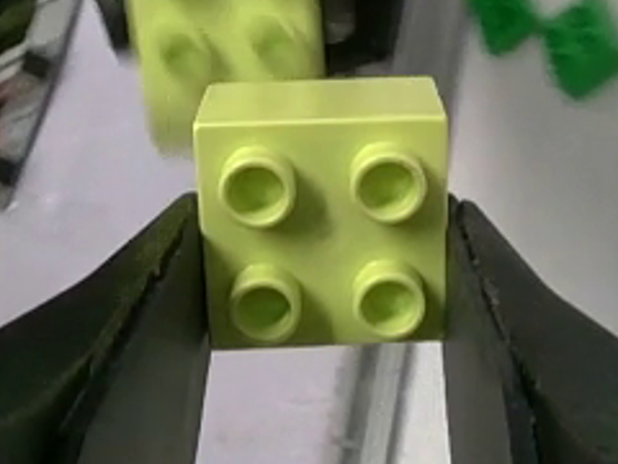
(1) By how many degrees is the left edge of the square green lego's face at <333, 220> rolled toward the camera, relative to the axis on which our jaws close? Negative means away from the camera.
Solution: 2
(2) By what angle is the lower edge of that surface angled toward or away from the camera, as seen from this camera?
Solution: away by 24°
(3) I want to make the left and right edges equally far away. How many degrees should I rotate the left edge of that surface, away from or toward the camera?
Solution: 0°
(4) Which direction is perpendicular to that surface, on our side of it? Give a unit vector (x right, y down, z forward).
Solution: (-0.03, 0.41, -0.91)
